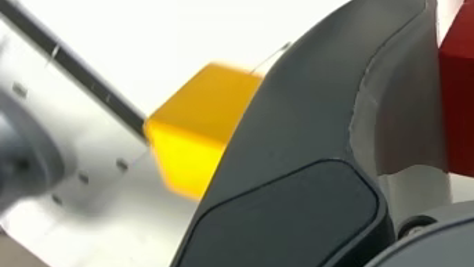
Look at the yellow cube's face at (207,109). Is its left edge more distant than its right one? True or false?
True.

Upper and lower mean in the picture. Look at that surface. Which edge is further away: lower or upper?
Upper.

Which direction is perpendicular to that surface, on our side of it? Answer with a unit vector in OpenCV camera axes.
x=-0.19, y=-0.70, z=-0.69

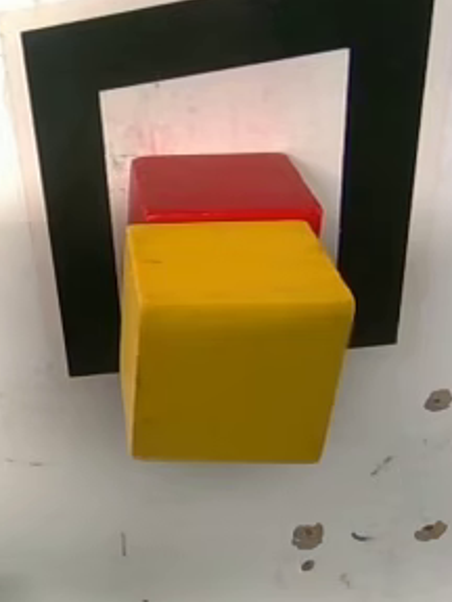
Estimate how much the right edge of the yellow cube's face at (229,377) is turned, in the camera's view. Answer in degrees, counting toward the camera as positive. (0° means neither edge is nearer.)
-12

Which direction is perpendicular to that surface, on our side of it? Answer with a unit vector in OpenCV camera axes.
x=0.17, y=0.49, z=-0.85

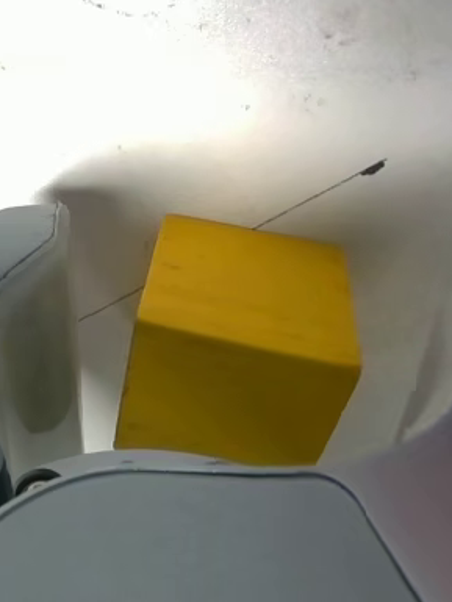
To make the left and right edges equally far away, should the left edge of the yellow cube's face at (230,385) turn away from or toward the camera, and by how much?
Turn it toward the camera by 5°.

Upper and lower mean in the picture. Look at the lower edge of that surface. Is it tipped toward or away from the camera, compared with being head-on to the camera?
Away.

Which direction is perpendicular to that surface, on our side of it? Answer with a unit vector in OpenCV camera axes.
x=-0.06, y=0.54, z=-0.84

